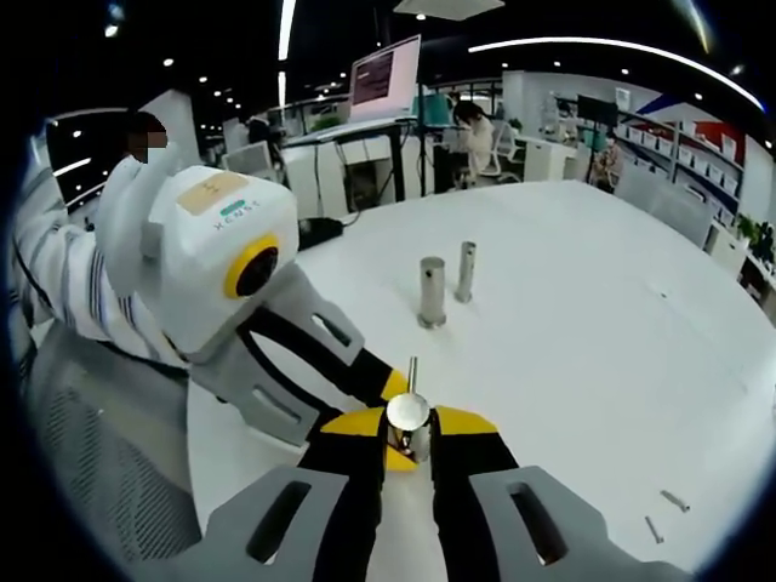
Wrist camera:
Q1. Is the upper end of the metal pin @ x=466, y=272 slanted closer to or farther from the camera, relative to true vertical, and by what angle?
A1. 0 degrees.

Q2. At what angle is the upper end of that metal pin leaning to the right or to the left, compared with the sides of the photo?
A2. 6 degrees to the right.

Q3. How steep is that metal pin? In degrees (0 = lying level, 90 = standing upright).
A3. 89 degrees.

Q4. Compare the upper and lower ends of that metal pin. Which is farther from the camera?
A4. The lower end.

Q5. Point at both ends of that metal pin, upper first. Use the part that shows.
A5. x=468, y=241 and x=463, y=302

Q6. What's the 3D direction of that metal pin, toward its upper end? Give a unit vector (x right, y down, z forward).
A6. x=-0.10, y=-0.78, z=-0.61

